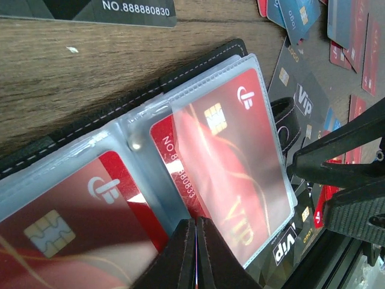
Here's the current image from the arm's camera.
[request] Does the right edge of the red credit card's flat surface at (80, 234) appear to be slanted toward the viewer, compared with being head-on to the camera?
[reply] No.
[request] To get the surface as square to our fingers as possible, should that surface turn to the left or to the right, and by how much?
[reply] Turn it 42 deg to the left.
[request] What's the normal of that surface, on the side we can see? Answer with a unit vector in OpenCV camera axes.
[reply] [0.64, 0.06, -0.77]
